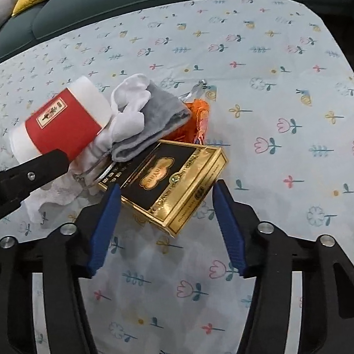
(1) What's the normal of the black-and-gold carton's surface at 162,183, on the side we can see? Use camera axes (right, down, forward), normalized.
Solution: [-0.46, -0.59, -0.66]
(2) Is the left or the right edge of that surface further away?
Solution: left
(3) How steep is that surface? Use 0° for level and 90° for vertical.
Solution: 26 degrees
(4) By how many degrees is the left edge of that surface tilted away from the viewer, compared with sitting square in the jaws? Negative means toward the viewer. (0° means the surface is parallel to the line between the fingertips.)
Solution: 29
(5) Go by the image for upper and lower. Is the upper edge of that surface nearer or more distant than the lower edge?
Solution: more distant
